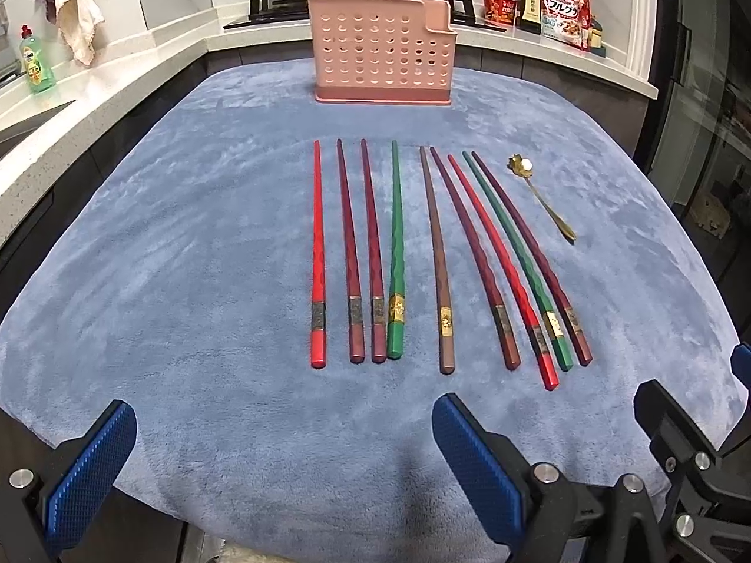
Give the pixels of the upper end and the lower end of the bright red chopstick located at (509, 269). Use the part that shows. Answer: (448, 155) and (553, 389)
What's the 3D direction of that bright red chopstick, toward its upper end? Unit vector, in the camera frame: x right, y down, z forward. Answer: x=-0.11, y=-0.74, z=0.66
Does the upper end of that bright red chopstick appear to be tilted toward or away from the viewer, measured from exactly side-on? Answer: Away from the viewer
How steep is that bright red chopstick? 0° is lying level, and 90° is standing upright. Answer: 1 deg
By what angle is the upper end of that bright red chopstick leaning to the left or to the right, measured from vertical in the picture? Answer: To the left by 24 deg
